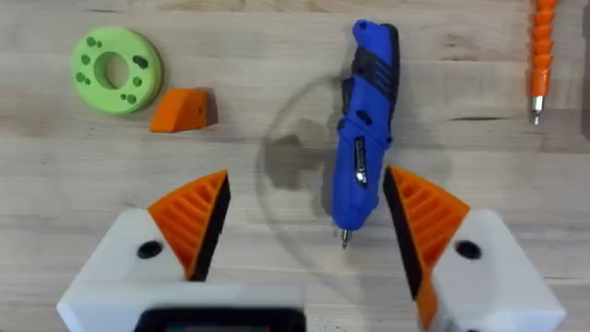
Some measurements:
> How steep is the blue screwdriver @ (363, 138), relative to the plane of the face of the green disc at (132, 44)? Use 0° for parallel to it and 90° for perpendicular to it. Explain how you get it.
Ends: lower (344, 248); upper (384, 22)
Axis, upper to lower (right, down, forward): (-0.15, 0.98, 0.12)
Other normal: (-0.07, 0.17, -0.98)
Result: 3 degrees
